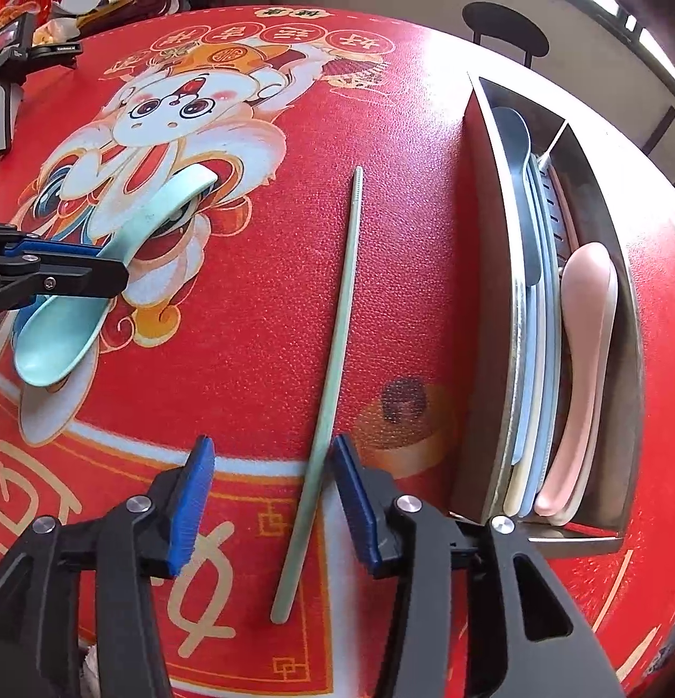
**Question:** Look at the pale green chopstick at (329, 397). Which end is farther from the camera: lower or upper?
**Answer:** The upper end.

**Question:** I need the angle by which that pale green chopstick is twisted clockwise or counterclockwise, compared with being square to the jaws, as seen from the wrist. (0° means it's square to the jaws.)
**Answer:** Clockwise by 13°.

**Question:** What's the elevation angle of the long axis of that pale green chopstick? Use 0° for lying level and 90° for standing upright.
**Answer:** 1°.

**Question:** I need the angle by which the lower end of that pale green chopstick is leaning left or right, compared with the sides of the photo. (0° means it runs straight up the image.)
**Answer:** Left by 10°.

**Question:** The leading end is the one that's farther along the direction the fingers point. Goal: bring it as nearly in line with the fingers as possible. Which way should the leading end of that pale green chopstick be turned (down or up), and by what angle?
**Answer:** Turn it down by 63°.

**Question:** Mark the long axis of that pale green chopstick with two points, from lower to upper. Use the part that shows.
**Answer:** (276, 623) and (359, 166)

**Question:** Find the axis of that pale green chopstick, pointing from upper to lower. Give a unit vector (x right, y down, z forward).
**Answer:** [-0.15, 0.95, -0.26]

